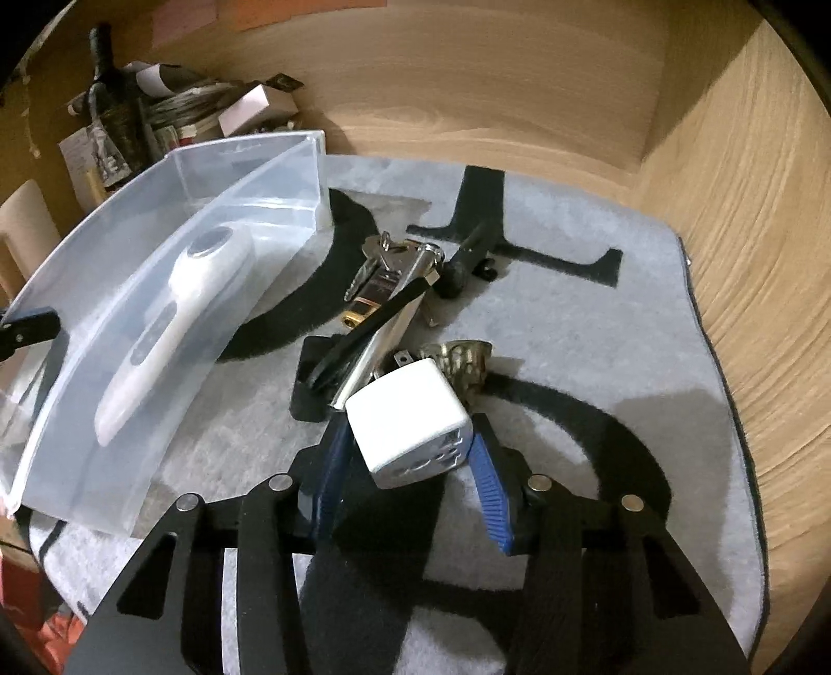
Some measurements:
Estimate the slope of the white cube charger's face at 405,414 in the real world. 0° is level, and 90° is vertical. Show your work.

Normal (right, down, forward): (-0.15, -0.63, -0.76)
Up: (0.04, -0.63, -0.77)
Result: 11°

